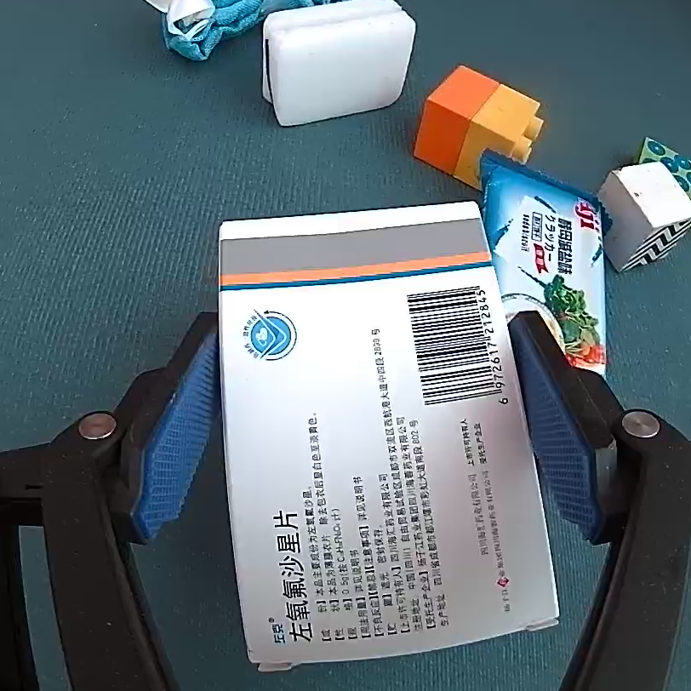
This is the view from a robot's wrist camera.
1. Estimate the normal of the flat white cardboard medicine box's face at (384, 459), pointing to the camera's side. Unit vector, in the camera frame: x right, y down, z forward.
[0.02, -0.24, -0.97]
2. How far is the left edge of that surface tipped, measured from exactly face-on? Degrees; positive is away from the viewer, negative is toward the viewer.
-5
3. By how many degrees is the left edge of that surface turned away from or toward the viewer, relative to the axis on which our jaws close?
Toward by 3°
